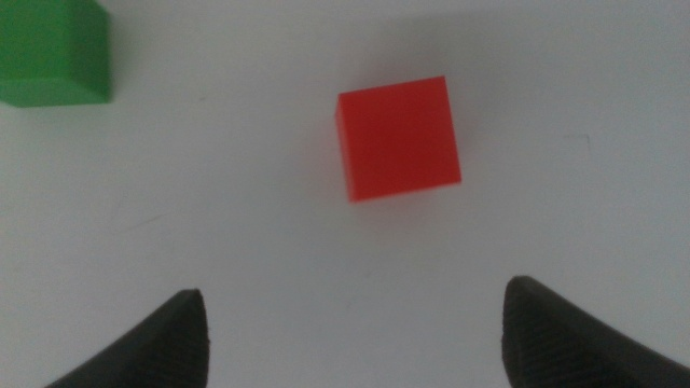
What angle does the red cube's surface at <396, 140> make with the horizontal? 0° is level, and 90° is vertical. 8 degrees.
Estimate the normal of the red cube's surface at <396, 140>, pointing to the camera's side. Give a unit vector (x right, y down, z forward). [0.01, 0.03, -1.00]
